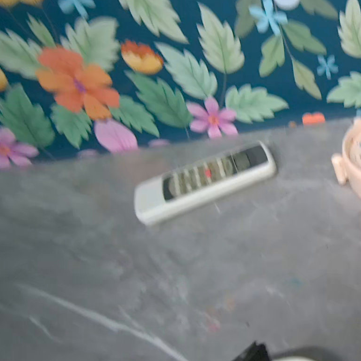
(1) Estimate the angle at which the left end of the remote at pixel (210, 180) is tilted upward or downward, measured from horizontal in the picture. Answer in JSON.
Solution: {"direction": "down", "degrees": 21}
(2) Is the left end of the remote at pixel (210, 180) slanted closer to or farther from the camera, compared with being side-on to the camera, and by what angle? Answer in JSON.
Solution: {"direction": "farther", "degrees": 8}
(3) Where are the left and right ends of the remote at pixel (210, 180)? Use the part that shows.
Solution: (132, 209) and (273, 155)
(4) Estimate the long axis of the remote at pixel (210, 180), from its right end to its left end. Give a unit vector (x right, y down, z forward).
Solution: (-0.90, 0.40, 0.19)
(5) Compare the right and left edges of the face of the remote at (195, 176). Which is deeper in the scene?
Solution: Left.
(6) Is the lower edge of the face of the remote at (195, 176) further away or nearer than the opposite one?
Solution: Nearer.
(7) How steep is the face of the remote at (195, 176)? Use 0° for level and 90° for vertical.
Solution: 2°.
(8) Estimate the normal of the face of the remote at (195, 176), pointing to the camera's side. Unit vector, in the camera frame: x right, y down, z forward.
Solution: (-0.44, -0.71, -0.55)
